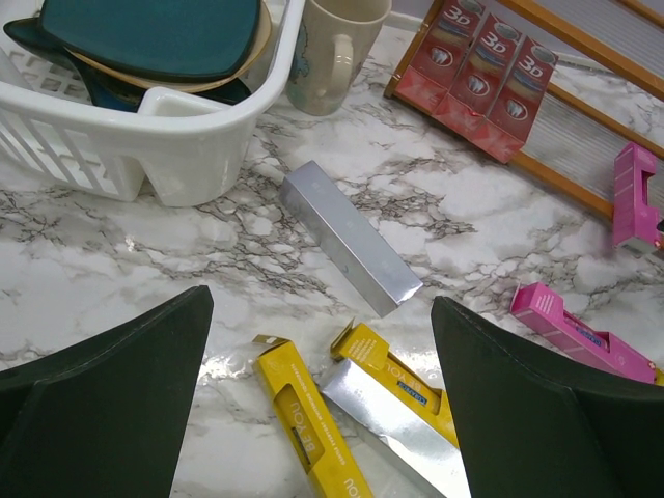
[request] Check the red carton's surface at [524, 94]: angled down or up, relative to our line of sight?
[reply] up
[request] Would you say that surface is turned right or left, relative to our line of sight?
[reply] right
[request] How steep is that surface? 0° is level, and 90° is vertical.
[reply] 1°
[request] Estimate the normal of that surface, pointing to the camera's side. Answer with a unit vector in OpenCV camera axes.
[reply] [0.25, -0.37, -0.89]
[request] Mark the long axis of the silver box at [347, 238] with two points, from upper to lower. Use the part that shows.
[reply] [291, 172] and [402, 304]
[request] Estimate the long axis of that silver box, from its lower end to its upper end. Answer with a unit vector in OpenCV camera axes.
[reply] [-0.63, -0.76, 0.14]
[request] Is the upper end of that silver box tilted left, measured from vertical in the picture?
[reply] yes
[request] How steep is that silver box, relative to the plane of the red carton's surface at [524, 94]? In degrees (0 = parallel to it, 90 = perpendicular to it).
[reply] 0°
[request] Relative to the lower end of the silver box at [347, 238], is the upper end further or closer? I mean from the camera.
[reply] further
